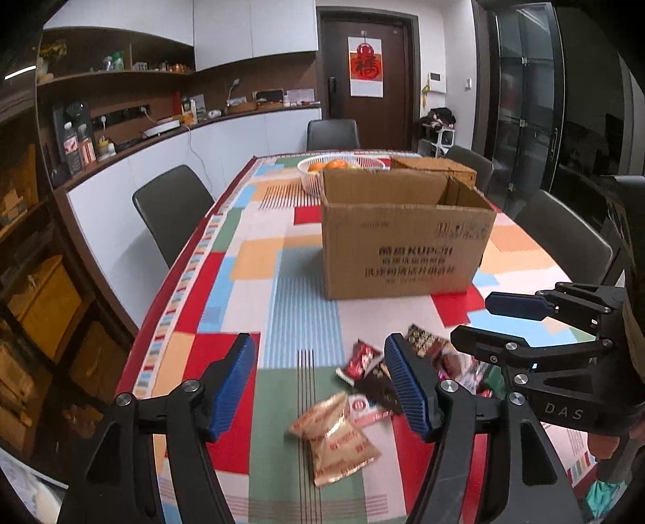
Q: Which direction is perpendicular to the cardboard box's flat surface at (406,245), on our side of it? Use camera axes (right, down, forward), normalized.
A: (0.00, 0.63, -0.78)
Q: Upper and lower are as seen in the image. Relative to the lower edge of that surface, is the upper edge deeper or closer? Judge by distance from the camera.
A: Closer
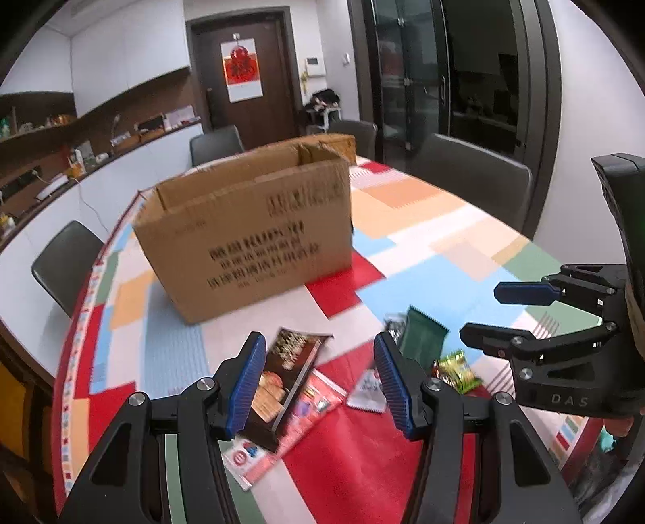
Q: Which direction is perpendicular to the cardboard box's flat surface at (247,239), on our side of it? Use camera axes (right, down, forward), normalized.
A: (0.40, 0.56, -0.72)
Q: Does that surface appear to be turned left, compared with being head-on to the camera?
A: Nope
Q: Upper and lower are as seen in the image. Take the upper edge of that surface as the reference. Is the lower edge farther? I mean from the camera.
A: Yep
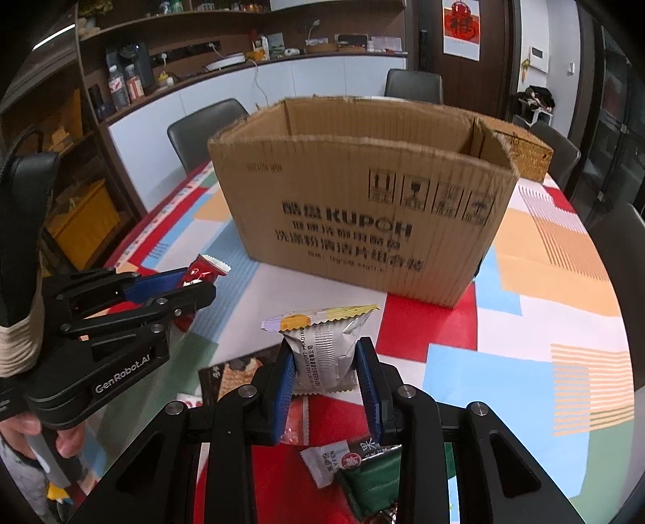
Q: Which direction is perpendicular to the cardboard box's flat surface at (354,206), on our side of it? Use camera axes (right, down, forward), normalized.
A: (-0.36, 0.73, -0.58)
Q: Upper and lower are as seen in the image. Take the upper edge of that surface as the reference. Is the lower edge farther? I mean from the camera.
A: Yep
